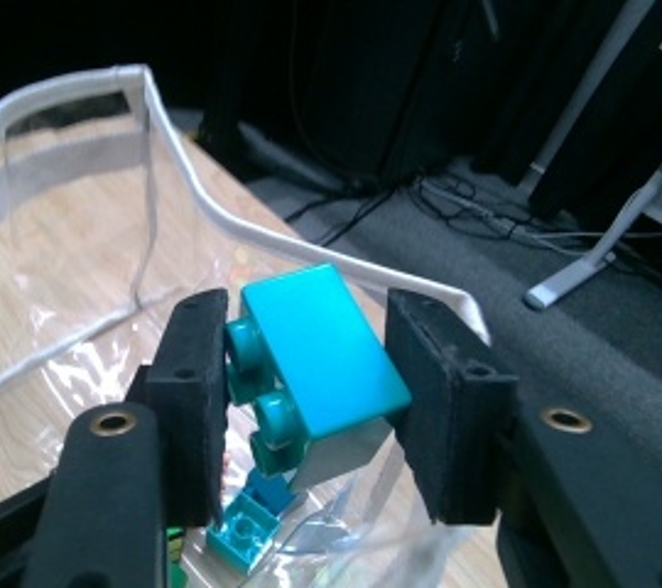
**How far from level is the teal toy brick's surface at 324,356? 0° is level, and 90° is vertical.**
7 degrees

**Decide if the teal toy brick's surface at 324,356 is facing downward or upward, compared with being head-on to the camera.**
Up

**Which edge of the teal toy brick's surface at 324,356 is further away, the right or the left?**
The right edge

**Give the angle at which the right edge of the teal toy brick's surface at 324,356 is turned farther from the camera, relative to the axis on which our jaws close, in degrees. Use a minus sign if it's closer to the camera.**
7

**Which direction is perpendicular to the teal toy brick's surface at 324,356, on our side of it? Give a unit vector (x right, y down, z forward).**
[0.22, -0.61, -0.76]

